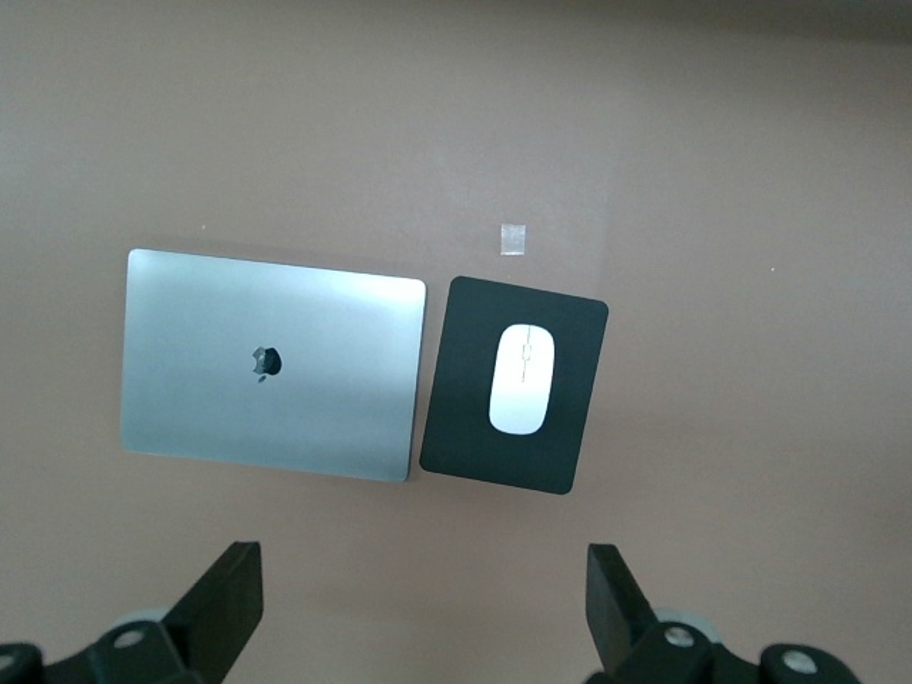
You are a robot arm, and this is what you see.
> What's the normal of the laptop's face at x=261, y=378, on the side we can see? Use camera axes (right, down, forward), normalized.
[-0.02, 0.12, -0.99]
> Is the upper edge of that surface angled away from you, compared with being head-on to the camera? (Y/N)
N
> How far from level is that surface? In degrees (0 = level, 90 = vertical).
1°.
